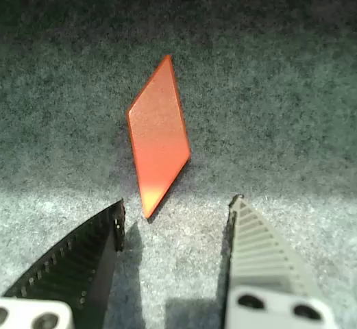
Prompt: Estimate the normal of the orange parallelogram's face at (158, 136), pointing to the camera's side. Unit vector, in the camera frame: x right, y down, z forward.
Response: x=0.05, y=-0.08, z=-1.00

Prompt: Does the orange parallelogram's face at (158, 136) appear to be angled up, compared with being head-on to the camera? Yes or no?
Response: Yes.

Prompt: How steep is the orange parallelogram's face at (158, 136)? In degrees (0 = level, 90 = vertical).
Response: 3°.

